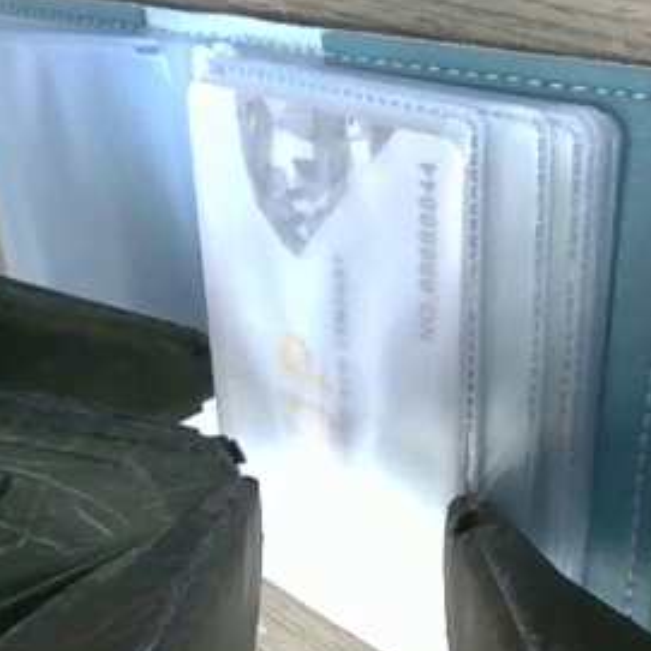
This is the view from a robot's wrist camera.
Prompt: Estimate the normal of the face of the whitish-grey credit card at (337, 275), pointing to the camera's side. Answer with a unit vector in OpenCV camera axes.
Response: x=-0.66, y=0.36, z=-0.66

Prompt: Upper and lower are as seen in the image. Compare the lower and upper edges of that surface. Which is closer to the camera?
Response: the upper edge

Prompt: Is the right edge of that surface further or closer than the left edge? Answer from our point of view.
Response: closer

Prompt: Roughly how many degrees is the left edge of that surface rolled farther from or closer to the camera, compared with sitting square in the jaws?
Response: farther from the camera by 39°

